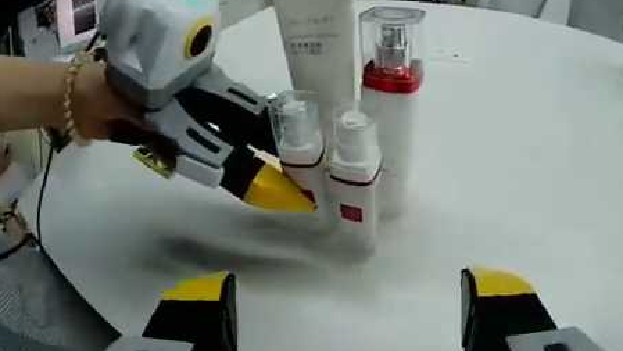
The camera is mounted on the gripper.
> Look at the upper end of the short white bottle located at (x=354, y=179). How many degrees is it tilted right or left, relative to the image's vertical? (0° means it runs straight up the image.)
0°
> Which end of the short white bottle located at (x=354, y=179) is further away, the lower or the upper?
lower
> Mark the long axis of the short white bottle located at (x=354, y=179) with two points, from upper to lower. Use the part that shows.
(x=354, y=105) and (x=355, y=253)
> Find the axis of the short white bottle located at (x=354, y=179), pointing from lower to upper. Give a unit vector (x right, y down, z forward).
[-0.09, -0.79, -0.61]
